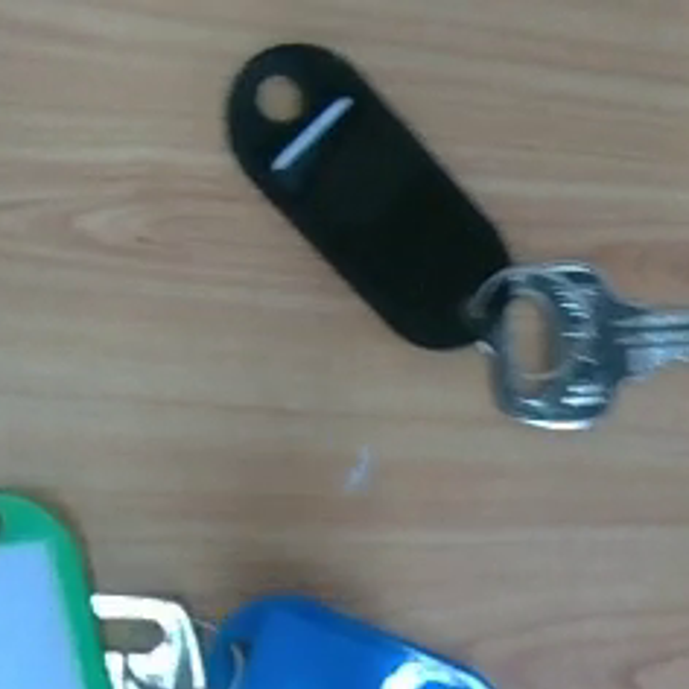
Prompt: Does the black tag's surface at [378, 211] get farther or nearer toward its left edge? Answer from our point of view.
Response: Nearer.

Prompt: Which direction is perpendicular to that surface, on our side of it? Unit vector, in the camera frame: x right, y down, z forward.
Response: x=0.12, y=-0.02, z=-0.99

